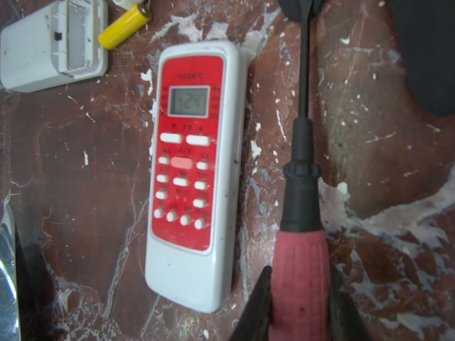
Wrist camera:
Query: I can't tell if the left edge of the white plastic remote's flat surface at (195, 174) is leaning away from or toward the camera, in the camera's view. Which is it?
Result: Away from the camera.
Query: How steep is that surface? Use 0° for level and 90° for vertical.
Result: 1 degree.
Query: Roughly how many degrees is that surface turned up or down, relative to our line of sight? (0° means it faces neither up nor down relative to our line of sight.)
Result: Down by 5 degrees.
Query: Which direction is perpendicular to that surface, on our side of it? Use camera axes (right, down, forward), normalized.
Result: x=-0.61, y=0.05, z=-0.79
